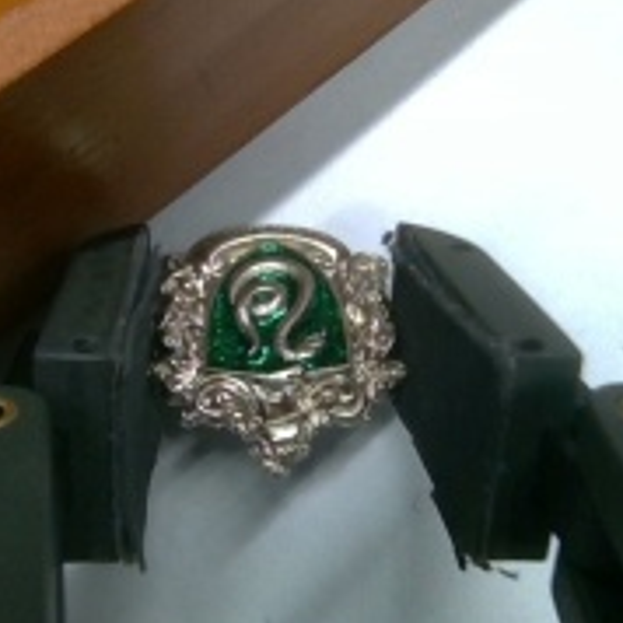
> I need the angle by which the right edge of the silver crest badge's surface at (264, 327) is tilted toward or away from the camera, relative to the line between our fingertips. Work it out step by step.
Normal (right, down, forward): x=0.17, y=-0.54, z=-0.82
Line between the fingertips: x=0.99, y=0.00, z=0.15
Result: 2 degrees away from the camera
